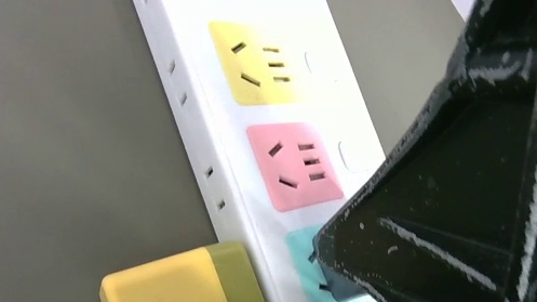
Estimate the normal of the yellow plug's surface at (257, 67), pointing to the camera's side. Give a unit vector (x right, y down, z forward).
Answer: [0.42, -0.44, -0.79]
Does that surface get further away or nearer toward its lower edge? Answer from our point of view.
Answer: nearer
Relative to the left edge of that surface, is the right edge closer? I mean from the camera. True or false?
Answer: false
